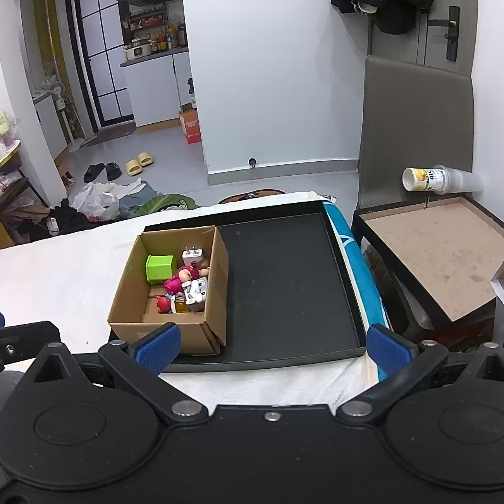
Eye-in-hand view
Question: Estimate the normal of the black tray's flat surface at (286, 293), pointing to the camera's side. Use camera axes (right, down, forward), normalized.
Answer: (-0.12, -0.69, -0.71)

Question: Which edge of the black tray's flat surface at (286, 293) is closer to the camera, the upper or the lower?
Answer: The lower edge.

